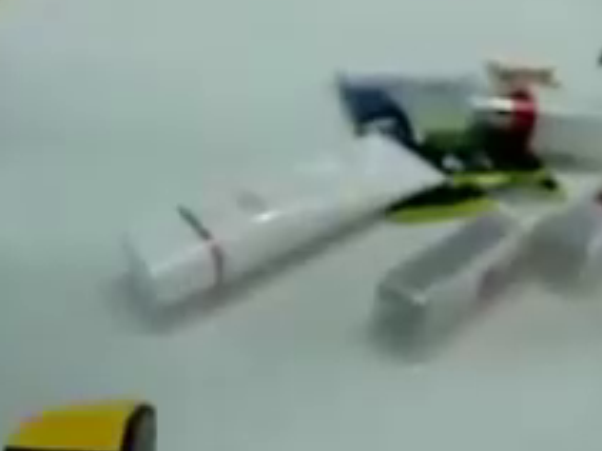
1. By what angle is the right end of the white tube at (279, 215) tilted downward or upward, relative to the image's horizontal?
Up by 24°.
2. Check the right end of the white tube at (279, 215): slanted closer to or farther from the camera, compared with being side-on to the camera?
Farther.
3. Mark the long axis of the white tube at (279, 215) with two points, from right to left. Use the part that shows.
(431, 149) and (130, 280)
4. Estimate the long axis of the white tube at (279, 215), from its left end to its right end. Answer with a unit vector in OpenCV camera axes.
[0.75, -0.35, 0.57]
